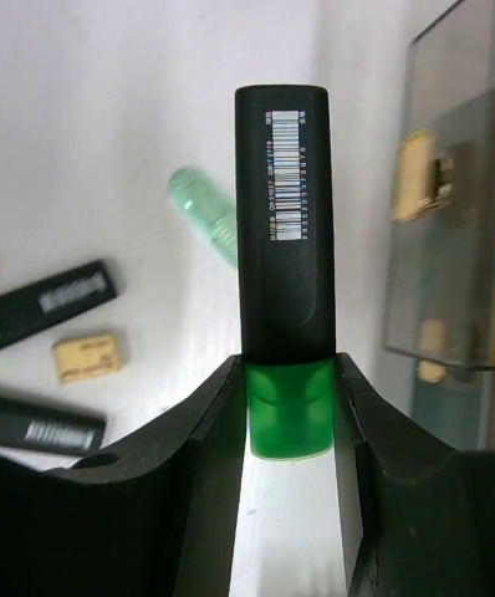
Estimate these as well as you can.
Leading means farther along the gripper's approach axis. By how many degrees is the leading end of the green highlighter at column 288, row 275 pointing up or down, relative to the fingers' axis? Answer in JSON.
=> {"direction": "up", "degrees": 51}
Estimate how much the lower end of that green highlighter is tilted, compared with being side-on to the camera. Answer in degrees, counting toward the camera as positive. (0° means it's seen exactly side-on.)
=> -9
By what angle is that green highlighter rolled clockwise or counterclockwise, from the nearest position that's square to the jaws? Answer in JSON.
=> {"direction": "none", "degrees": 0}
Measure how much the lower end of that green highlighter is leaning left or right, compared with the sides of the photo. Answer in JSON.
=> {"direction": "right", "degrees": 1}
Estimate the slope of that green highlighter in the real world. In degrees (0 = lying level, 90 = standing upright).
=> 8 deg.
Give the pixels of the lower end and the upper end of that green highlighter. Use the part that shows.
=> column 291, row 457 and column 285, row 85
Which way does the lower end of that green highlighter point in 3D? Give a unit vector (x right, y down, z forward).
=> [0.03, 0.98, 0.18]
